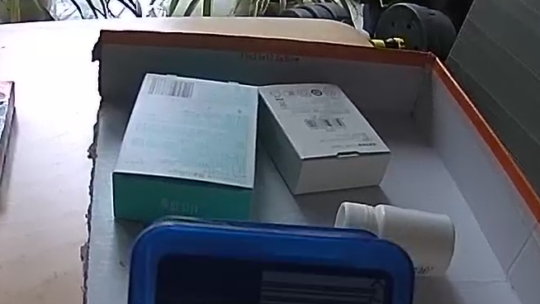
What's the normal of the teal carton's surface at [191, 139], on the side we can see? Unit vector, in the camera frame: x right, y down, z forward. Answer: [0.14, -0.80, -0.58]
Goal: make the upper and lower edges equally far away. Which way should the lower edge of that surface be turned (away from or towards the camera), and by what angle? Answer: turn it 54 deg away from the camera
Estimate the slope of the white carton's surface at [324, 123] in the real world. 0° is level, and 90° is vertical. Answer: 1 deg
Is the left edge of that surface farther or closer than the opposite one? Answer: closer
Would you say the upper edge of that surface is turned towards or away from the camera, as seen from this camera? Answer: away from the camera
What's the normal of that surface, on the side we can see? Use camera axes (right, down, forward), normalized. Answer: [0.18, -0.79, -0.59]
